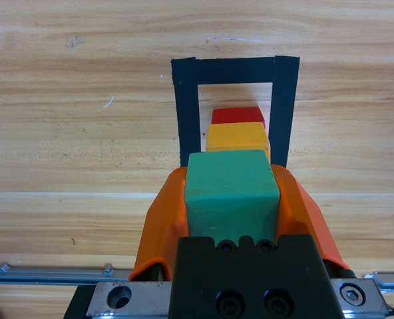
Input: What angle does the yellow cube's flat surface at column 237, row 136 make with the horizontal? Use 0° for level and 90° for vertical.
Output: 84°
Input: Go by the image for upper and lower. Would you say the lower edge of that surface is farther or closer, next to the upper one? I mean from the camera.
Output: closer
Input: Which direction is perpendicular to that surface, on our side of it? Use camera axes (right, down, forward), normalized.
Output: x=-0.06, y=-0.84, z=-0.54
